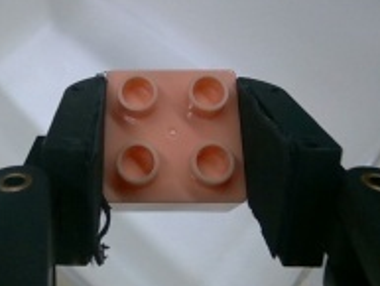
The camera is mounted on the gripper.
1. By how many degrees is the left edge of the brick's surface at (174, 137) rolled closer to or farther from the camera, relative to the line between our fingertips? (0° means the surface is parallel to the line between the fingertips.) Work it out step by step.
Normal (right, down, forward): [0.08, -0.33, -0.94]
Line between the fingertips: [0.99, 0.00, 0.14]
Result: farther by 3°
